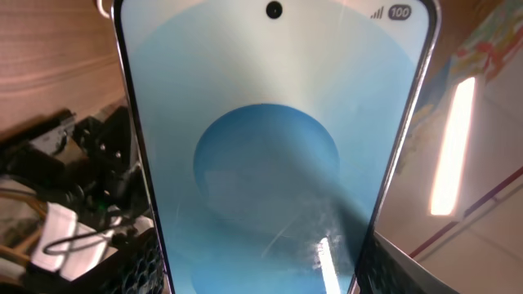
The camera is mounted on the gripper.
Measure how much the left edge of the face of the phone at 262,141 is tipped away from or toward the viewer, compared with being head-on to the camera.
2 degrees away from the viewer
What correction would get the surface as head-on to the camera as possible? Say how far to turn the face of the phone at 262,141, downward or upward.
Turn it 26 degrees upward
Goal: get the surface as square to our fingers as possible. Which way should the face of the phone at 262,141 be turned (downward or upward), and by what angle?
Turn it 1 degree upward
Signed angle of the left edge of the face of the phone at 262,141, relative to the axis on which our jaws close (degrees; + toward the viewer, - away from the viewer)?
-2
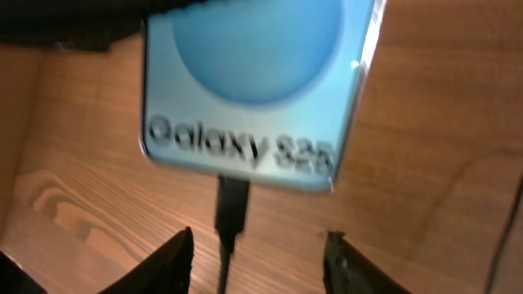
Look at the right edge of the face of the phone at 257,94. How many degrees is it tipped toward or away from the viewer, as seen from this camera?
7 degrees toward the viewer
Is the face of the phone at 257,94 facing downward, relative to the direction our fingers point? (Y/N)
N
